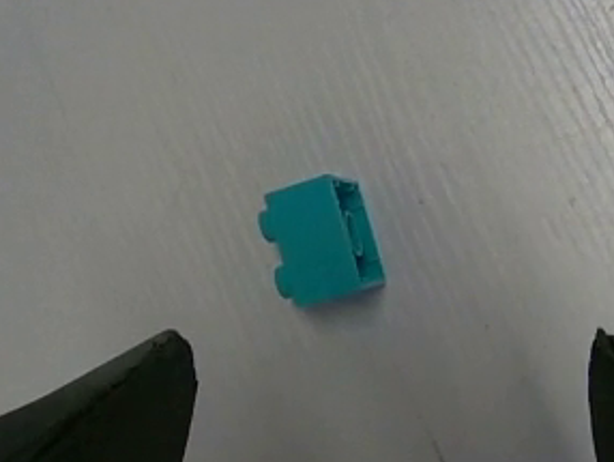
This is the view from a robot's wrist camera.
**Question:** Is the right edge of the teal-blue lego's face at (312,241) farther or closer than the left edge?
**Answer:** closer

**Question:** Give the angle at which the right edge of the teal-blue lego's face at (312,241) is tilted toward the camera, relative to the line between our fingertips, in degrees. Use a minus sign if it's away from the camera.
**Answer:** 9

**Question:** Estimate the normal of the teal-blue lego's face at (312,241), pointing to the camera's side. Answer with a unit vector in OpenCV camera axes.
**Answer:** (-0.29, 0.03, -0.96)

